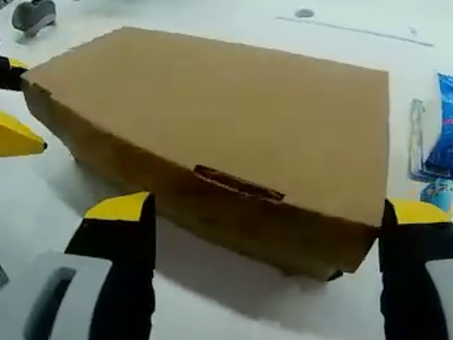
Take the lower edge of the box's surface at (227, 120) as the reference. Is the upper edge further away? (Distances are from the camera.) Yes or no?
Yes.
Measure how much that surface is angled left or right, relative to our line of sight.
Left by 6 degrees.
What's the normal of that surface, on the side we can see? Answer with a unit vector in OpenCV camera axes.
x=-0.07, y=-0.68, z=-0.73
